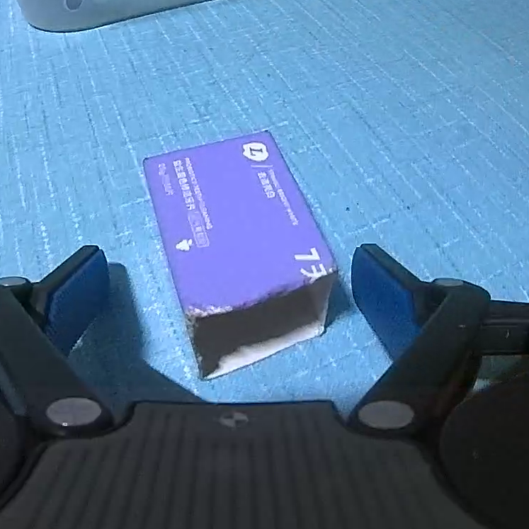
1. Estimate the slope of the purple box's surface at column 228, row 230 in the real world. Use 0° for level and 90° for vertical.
1°.
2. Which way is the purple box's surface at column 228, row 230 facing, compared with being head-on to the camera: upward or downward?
Upward.
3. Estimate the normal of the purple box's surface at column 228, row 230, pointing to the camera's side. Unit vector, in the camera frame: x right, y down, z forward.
x=0.01, y=-0.55, z=-0.84
